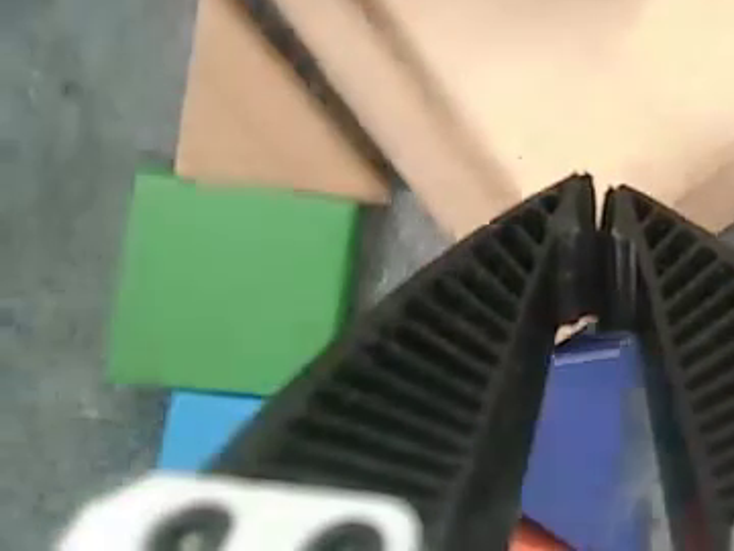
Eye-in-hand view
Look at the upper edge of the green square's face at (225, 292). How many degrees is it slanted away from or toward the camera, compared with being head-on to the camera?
Toward by 17°.

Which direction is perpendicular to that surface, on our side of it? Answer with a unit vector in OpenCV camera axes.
[-0.07, 0.28, -0.96]

